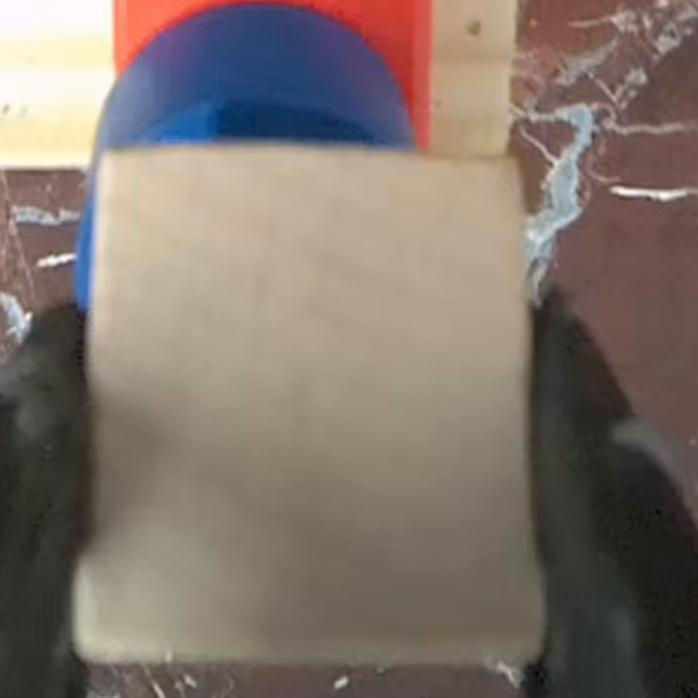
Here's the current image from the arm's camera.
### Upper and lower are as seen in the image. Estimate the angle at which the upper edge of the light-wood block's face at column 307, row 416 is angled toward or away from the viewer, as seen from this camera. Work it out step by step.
Normal (right, down, forward): x=0.09, y=0.17, z=-0.98
Result: 12° toward the viewer

